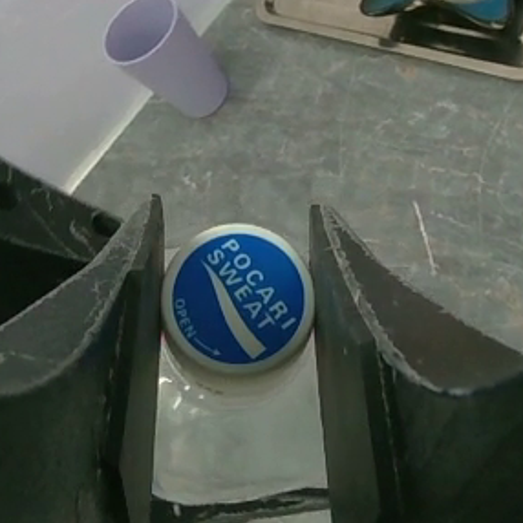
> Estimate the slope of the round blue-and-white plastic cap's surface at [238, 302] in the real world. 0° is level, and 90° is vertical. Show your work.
Normal (right, down, forward): [0.07, -0.28, -0.96]
Up: [-0.46, -0.32, -0.83]
Result: 32 degrees
